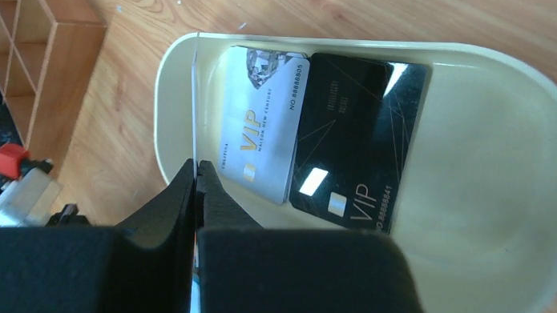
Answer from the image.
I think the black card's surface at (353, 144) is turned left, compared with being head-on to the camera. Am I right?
yes
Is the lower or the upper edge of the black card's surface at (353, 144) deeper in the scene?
the lower edge
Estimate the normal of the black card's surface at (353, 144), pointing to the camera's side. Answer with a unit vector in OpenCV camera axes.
[-0.54, 0.22, -0.82]
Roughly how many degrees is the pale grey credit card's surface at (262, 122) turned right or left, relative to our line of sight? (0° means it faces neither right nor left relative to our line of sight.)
left by 35°
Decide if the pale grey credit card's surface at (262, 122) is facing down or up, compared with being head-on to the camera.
down
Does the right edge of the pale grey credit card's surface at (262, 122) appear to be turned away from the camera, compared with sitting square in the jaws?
no
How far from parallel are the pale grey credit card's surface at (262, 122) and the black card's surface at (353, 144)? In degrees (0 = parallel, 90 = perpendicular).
1°
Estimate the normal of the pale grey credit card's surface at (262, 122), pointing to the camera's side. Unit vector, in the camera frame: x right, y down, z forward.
[-0.54, 0.20, -0.82]
